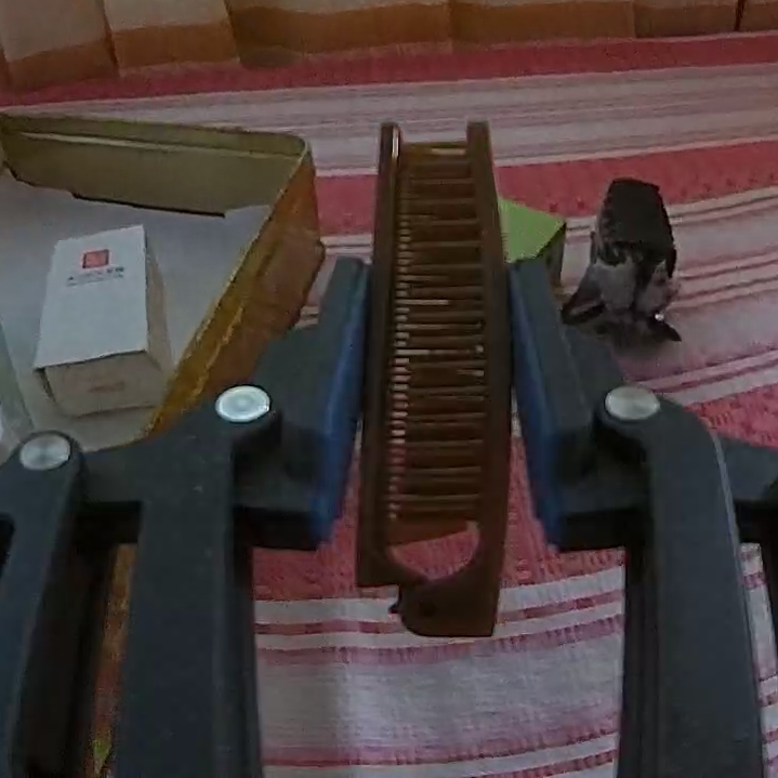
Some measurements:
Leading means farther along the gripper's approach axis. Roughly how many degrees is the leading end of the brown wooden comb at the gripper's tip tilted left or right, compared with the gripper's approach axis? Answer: Right by 2°
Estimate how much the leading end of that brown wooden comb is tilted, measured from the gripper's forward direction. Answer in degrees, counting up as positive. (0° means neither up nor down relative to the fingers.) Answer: 34
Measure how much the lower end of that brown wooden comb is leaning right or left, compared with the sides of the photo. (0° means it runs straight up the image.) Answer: Left by 2°
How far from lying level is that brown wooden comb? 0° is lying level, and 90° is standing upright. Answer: 23°
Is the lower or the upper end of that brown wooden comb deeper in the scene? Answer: Upper
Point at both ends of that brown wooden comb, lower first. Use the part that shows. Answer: (428,638) and (445,121)
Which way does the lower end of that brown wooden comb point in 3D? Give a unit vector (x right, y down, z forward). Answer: x=-0.07, y=0.96, z=-0.29
